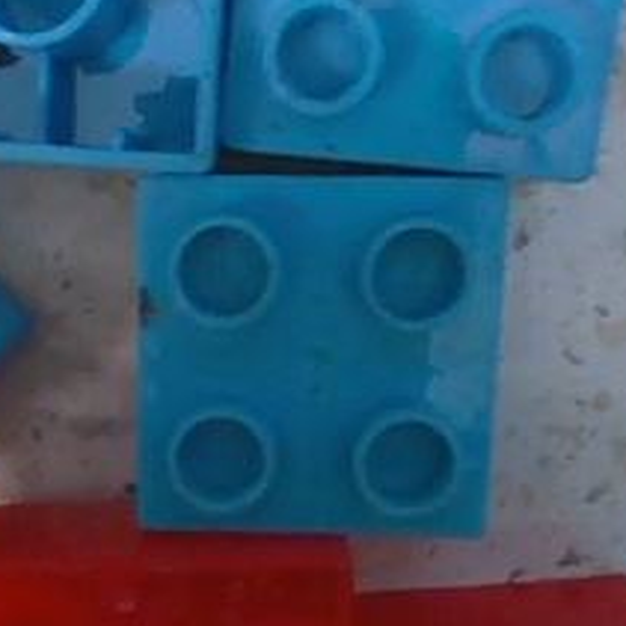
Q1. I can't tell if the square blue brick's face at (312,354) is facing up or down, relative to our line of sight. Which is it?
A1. Down

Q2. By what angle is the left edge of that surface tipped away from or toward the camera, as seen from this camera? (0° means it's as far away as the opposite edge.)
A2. Toward by 1°

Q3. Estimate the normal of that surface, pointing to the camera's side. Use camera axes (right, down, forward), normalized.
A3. (0.02, 0.11, -0.99)

